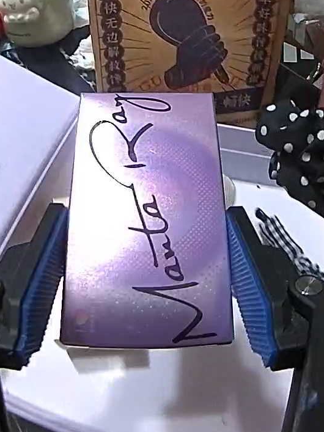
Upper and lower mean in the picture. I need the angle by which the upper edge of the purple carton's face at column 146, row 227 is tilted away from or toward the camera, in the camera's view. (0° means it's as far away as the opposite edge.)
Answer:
17 deg away from the camera
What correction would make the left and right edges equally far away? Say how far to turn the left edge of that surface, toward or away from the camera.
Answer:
turn it 2 deg away from the camera
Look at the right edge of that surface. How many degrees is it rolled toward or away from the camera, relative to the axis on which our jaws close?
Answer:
1 deg away from the camera
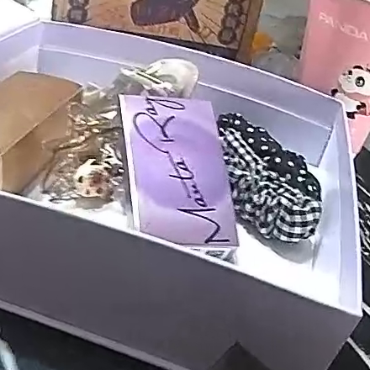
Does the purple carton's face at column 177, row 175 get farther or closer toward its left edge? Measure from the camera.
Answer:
closer
